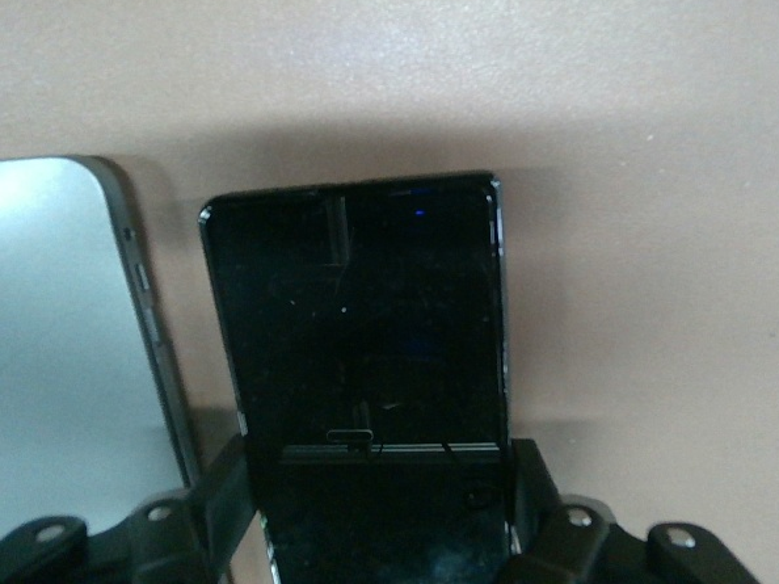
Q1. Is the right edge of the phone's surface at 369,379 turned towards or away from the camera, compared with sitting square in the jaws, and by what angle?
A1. 3 degrees towards

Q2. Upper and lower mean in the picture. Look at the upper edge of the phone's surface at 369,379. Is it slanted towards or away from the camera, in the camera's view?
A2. Towards

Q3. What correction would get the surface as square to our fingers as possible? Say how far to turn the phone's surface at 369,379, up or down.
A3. Turn it 8 degrees up

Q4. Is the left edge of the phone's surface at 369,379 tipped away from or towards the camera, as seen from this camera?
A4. Away

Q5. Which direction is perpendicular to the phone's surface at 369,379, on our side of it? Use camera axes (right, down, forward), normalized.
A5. [-0.11, 0.30, -0.95]

